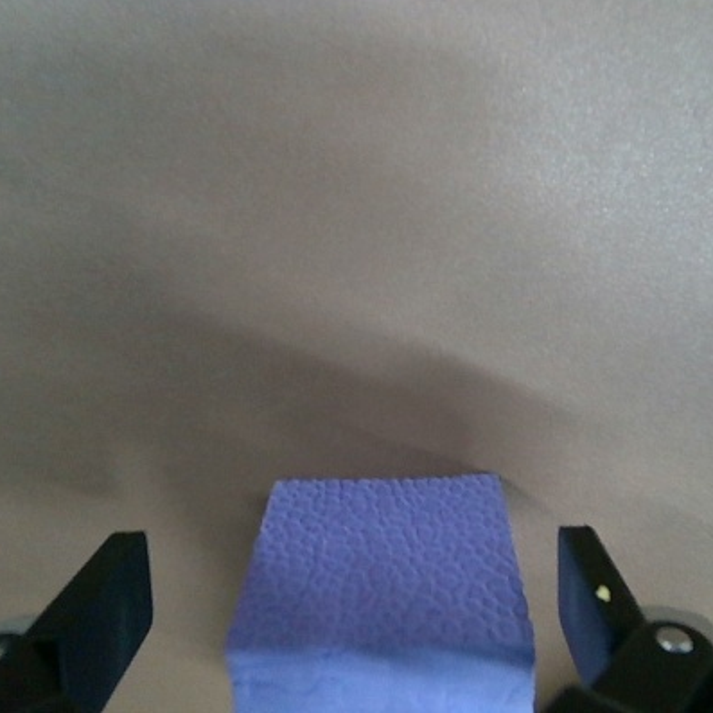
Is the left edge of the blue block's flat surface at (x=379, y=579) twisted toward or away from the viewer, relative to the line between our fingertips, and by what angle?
2 degrees away from the viewer.

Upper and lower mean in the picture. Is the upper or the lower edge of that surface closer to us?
The lower edge.

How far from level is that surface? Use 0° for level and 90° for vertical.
86 degrees.

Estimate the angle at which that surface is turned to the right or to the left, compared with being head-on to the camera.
5 degrees to the left.

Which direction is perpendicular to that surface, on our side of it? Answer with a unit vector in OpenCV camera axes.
x=-0.06, y=-0.91, z=-0.40

